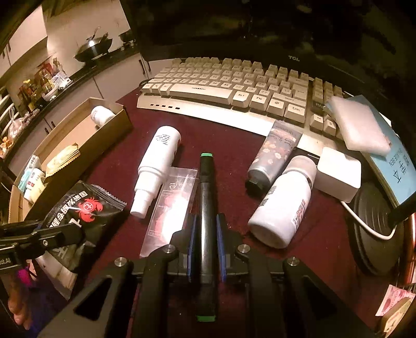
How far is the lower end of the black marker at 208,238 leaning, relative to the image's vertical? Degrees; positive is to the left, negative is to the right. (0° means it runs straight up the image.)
0

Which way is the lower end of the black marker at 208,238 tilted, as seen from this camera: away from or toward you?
toward

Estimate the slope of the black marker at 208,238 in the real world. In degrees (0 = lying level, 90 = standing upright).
5°

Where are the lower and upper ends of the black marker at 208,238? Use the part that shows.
208,322 and 207,152

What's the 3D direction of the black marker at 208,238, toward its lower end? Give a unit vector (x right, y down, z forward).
x=0.00, y=0.75, z=-0.66

